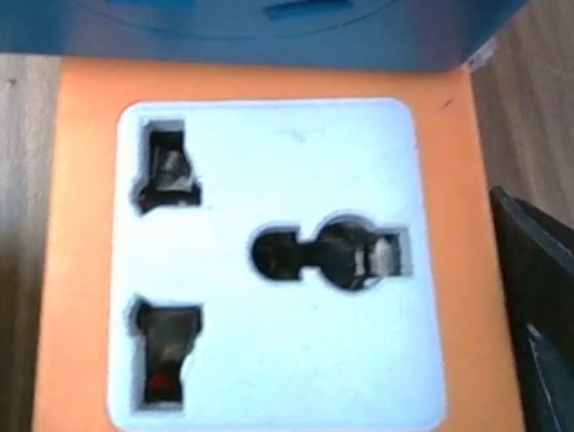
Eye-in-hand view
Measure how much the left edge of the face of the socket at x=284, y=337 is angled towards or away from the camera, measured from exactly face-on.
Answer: 3 deg towards the camera.
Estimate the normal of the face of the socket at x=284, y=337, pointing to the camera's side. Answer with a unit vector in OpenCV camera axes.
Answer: x=0.06, y=-0.12, z=-0.99
